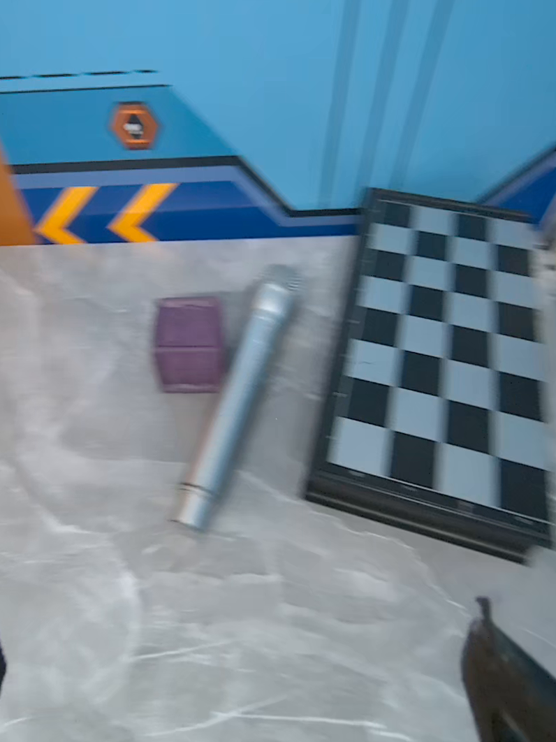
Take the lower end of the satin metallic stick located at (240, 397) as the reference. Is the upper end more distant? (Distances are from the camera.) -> Yes
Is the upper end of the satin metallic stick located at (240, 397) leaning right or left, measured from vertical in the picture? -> Right
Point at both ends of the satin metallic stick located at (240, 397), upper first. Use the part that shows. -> (288, 267) and (191, 529)
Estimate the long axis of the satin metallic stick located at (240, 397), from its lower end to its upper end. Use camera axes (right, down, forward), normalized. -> (0.29, -0.81, 0.52)
